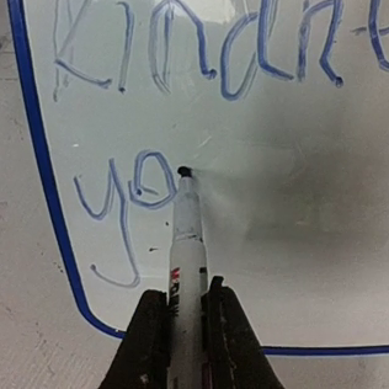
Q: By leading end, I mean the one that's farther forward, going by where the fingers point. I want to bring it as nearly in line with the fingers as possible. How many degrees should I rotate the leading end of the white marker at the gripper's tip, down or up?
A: turn it up by 5 degrees
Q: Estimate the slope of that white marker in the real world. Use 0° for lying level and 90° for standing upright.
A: 32 degrees
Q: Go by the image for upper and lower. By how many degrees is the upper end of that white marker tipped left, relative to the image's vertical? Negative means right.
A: 0
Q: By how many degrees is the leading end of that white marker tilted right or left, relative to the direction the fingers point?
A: right by 1 degree
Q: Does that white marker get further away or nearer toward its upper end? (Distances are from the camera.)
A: further away
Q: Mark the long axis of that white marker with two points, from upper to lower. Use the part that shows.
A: [187, 168] and [186, 388]
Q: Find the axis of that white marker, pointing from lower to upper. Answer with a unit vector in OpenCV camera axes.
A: [-0.01, -0.57, 0.82]
